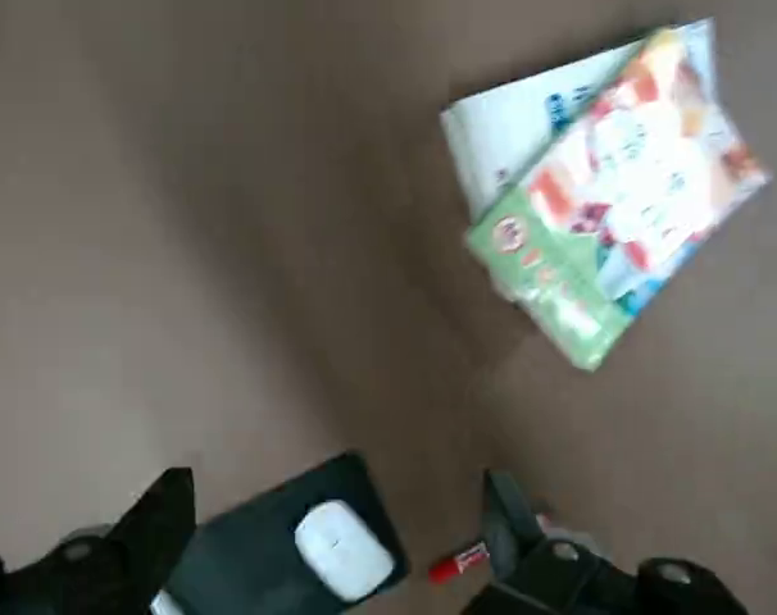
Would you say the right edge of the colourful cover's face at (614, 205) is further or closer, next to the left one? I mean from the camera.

Further.

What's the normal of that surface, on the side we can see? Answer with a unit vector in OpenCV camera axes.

[0.28, 0.16, -0.95]

